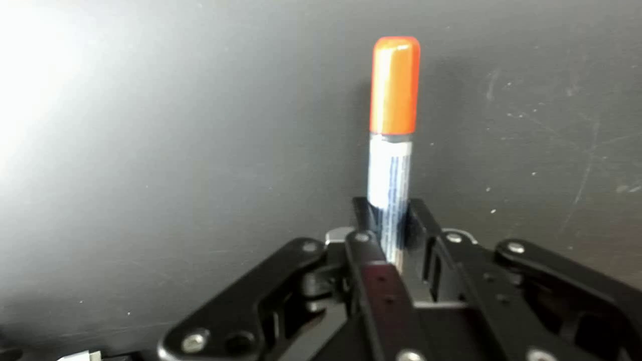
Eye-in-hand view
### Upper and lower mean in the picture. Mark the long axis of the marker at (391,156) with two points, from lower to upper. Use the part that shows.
(387,269) and (395,36)

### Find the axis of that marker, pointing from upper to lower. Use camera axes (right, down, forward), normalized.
[0.02, 0.96, 0.28]

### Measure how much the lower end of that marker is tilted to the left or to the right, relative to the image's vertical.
left by 2 deg

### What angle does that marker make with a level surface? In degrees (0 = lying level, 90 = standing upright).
0 deg

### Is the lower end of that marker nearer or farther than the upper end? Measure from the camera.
farther

